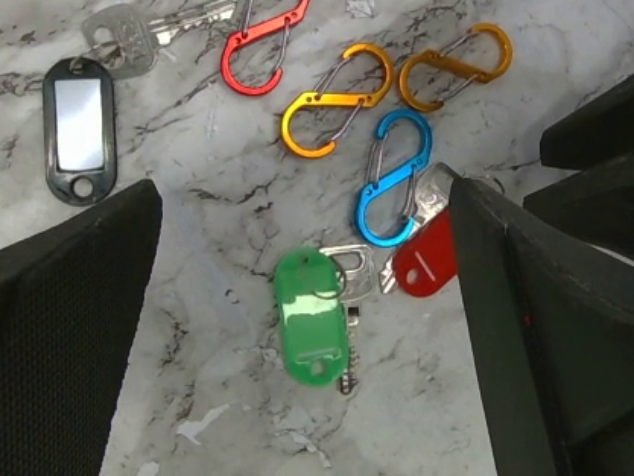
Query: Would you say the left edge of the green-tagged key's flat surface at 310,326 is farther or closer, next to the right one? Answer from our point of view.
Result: Closer.
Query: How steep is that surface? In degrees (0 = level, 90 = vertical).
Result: 6°.
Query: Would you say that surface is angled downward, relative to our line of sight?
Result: Yep.
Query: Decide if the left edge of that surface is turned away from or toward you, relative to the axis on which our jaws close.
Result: Toward.
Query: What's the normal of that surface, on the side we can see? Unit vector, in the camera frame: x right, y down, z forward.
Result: x=0.17, y=0.17, z=-0.97
